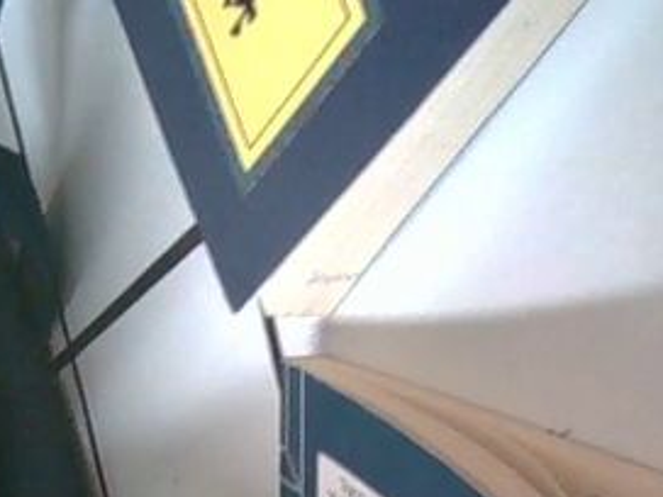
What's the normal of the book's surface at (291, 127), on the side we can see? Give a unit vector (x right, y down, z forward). [-0.77, -0.03, -0.63]
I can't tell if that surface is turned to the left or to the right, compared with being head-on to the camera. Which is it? left
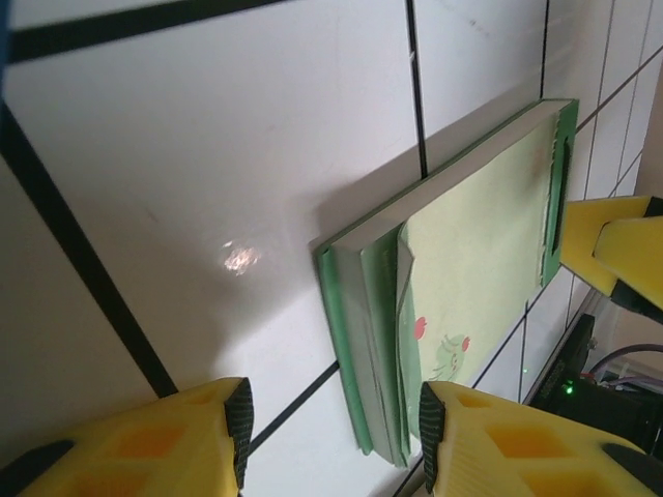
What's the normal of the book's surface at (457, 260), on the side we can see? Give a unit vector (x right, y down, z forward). [0.70, 0.24, -0.67]
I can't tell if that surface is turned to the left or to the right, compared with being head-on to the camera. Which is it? right
